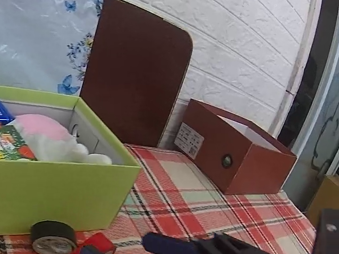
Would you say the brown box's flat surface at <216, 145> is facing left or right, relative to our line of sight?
Left.
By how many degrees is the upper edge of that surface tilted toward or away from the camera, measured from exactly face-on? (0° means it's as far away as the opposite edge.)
Away by 6°.
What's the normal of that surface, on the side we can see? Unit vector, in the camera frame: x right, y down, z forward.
x=-0.68, y=-0.12, z=-0.72
